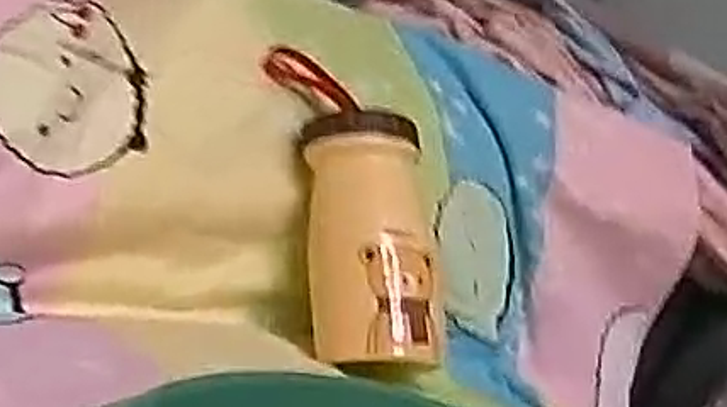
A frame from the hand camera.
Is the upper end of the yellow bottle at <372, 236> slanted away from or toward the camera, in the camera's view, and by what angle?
away from the camera by 21 degrees
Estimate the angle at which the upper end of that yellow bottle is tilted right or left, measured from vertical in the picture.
left by 5 degrees
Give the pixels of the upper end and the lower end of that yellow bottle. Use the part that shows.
<358, 109> and <381, 365>
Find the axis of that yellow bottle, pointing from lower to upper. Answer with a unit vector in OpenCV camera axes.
(-0.05, -0.92, 0.39)
